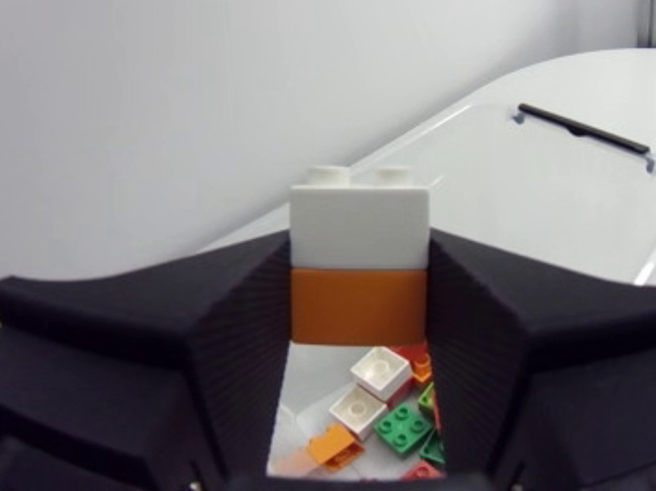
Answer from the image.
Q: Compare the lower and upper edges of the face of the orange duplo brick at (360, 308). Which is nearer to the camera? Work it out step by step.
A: Normal (right, down, forward): x=-0.08, y=0.18, z=-0.98
Result: upper
